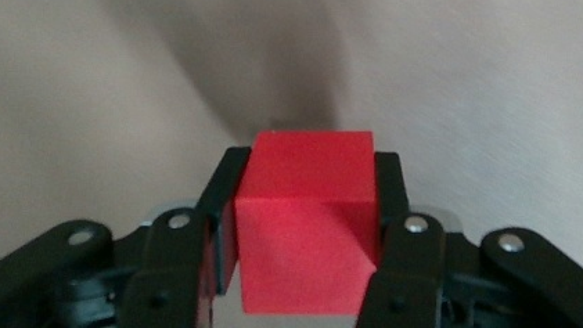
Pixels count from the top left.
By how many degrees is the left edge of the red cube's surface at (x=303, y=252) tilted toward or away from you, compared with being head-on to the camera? away by 5°
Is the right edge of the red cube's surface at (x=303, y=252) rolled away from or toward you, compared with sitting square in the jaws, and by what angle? 0°
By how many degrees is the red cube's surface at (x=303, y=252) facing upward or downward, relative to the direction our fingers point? down by 6°
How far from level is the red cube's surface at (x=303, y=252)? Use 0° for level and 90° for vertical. 2°
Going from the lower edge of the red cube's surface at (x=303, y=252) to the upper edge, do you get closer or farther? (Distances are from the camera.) closer
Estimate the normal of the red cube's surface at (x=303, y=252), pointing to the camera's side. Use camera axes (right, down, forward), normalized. x=-0.09, y=0.47, z=-0.88
